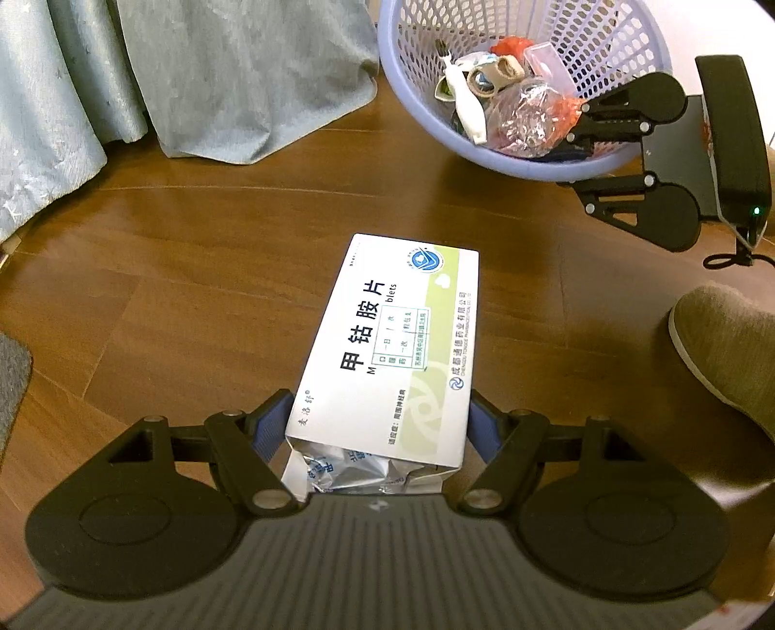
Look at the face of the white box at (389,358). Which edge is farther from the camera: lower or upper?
upper
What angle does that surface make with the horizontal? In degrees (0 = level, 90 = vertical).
4°
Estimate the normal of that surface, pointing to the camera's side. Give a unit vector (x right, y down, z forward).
x=0.03, y=-0.59, z=-0.81
